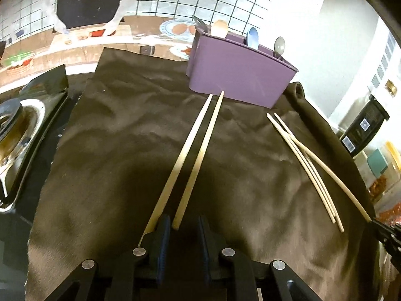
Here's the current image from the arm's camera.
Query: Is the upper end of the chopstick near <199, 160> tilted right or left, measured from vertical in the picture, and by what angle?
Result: 20° right.
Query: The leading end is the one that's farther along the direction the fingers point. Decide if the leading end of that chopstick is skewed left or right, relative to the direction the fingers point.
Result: Right.
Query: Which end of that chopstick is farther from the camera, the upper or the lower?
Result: The upper end.
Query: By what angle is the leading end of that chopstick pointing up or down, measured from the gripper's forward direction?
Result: 39° up.
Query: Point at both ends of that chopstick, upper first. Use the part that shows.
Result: <223, 91> and <174, 229>
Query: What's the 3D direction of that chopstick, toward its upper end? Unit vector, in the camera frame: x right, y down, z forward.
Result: (0.25, -0.67, 0.70)
